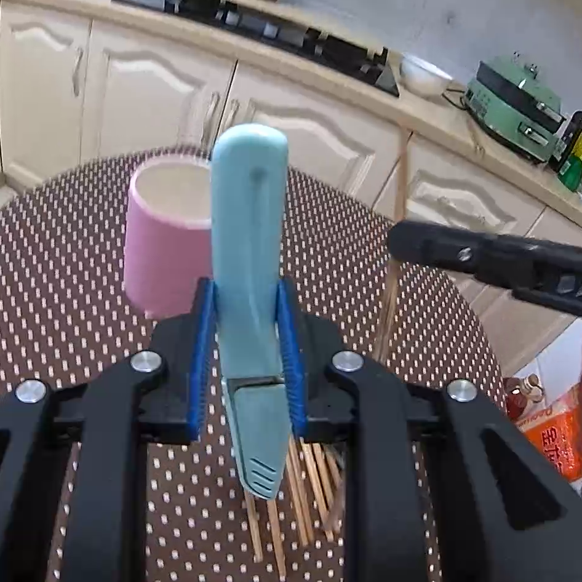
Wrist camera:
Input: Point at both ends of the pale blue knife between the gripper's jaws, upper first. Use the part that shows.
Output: column 237, row 124 and column 261, row 499
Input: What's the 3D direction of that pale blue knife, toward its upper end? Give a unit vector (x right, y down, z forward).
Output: (-0.01, -0.88, -0.48)
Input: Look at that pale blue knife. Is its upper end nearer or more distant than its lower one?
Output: Nearer
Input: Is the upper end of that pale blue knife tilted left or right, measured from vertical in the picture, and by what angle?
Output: Left by 4°
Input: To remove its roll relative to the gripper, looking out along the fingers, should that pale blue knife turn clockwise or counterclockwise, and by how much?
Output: Turn it clockwise by 4°
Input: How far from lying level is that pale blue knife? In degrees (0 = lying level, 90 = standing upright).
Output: 61°
